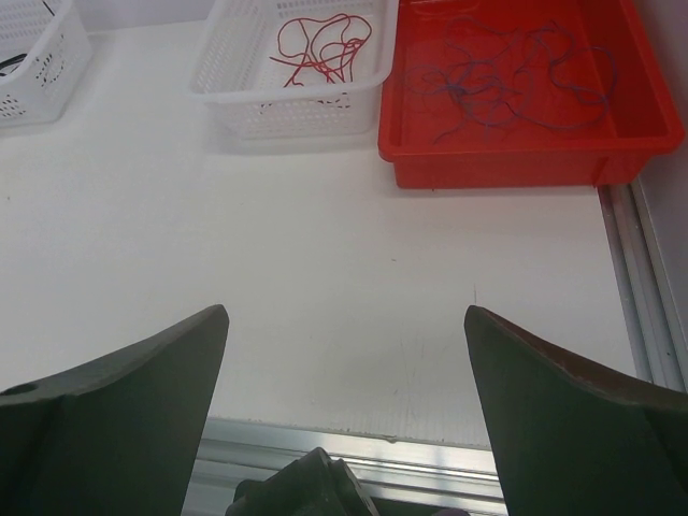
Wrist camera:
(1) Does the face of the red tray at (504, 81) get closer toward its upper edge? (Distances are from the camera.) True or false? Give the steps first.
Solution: Normal (right, down, forward): [-0.18, -0.51, -0.84]
Result: false
